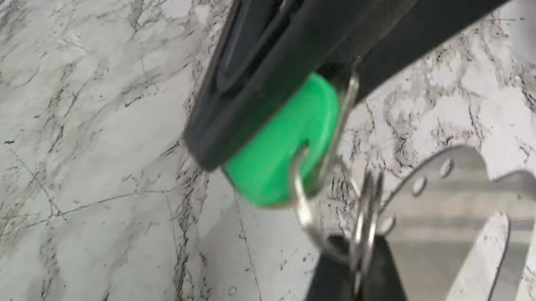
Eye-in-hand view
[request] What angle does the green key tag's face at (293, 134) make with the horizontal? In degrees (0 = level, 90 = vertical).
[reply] 34 deg
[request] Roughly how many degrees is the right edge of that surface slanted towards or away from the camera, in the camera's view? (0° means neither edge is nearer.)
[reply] towards by 38 deg
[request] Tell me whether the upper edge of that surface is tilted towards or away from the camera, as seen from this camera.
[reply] away
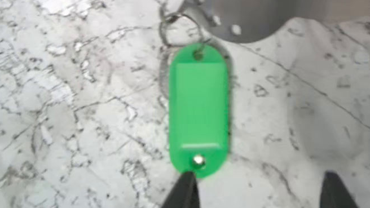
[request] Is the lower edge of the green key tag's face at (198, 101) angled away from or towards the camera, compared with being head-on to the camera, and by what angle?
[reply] away by 19 deg
